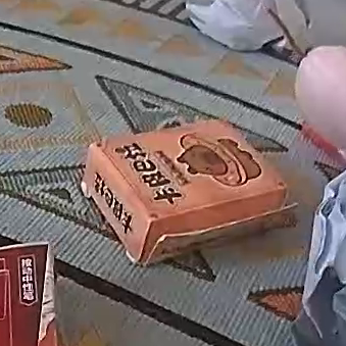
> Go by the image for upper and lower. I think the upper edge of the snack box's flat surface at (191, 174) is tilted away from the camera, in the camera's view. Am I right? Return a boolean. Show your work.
Normal (right, down, forward): [0.19, -0.76, -0.62]
Result: true
